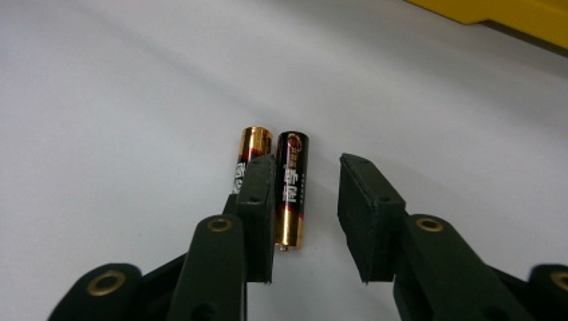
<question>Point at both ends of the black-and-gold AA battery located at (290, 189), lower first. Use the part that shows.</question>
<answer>(289, 249) and (291, 131)</answer>
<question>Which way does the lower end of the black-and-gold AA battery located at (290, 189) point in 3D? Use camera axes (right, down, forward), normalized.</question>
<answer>x=-0.02, y=0.94, z=-0.34</answer>
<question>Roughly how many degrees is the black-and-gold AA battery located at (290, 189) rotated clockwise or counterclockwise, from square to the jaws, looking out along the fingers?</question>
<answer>1 degree clockwise.</answer>
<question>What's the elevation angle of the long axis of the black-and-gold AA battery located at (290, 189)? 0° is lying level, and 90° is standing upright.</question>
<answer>2 degrees.</answer>
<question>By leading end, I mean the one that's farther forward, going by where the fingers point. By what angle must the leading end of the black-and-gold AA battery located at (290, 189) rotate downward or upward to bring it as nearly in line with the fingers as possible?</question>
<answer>Turn it 53 degrees downward.</answer>
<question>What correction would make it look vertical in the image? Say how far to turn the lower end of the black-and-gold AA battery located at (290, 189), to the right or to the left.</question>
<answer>Turn it 1 degree to the right.</answer>
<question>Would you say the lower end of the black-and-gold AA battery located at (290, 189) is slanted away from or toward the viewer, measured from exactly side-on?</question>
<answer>Toward the viewer.</answer>
